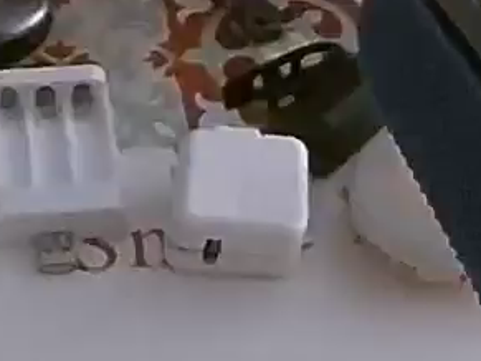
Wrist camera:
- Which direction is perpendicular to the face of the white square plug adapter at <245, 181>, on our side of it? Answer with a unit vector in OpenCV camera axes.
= (0.15, -0.63, -0.76)
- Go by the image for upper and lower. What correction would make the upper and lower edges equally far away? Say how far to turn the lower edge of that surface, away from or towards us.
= Turn it 39 degrees away from us.
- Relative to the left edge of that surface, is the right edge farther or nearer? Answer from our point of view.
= Farther.
